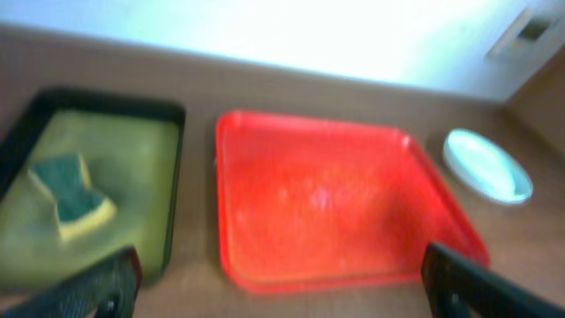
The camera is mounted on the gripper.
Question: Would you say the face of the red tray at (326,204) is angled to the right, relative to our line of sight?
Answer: Yes.

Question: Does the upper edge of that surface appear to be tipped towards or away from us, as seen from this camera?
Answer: Away.

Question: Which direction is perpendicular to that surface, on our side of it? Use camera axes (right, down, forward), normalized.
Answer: x=0.29, y=-0.66, z=-0.69

